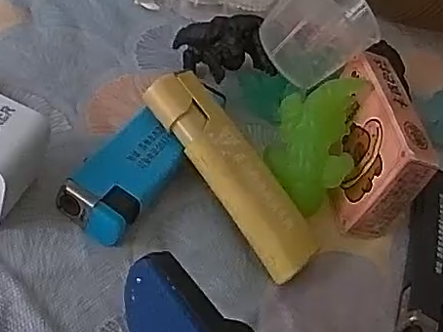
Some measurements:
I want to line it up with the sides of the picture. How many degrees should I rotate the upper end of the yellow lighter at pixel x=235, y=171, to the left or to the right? turn it 35 deg right
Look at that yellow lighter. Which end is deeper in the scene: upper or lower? upper
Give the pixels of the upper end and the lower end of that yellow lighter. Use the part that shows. x=162, y=75 and x=301, y=271
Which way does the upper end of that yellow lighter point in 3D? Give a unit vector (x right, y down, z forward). [-0.60, -0.78, 0.18]
